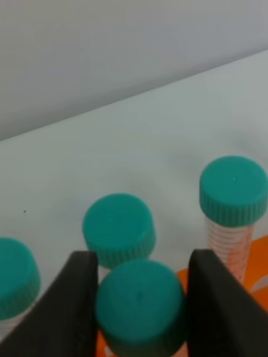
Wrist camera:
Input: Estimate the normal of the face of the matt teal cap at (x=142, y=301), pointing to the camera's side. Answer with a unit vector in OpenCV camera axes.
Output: [-0.01, -0.70, -0.71]
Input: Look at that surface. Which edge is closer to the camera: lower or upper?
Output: the lower edge
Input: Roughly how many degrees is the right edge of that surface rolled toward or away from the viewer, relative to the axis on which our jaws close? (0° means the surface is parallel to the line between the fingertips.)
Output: toward the viewer by 1 degree
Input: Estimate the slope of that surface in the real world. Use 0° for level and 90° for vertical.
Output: 2 degrees
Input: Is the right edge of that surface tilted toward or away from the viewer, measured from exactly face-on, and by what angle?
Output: 0 degrees
